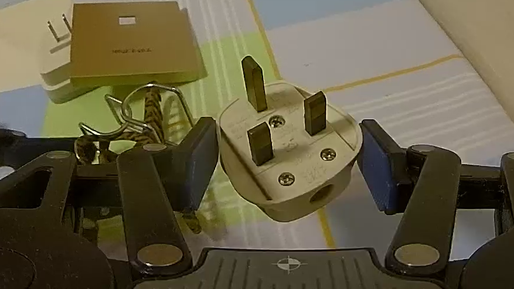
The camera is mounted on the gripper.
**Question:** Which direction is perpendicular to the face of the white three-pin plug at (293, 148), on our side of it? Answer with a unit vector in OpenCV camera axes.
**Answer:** (-0.12, -0.47, -0.88)

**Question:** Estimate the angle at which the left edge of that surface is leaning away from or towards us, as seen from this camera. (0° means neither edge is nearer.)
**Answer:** 3 deg away

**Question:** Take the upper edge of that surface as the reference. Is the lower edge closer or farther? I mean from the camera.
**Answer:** closer

